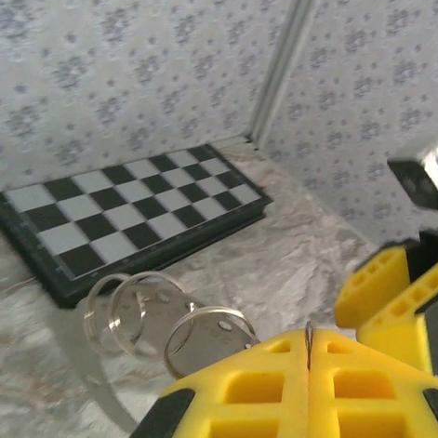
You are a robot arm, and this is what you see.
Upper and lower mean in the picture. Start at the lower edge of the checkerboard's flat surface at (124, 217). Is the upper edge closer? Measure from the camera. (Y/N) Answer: N
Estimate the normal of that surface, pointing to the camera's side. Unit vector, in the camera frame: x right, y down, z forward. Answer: x=0.24, y=-0.70, z=-0.68
